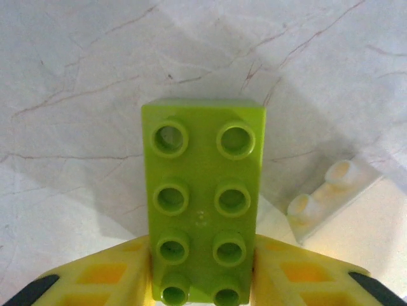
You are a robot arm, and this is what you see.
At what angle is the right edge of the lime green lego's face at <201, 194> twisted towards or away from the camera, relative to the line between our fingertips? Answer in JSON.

{"direction": "towards", "degrees": 3}

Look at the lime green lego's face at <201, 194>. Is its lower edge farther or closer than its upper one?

Farther.

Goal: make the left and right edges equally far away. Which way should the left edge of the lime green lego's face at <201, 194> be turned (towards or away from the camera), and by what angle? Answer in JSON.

{"turn": "towards", "degrees": 3}

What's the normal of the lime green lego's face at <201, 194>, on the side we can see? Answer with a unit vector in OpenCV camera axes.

x=-0.04, y=0.26, z=-0.97

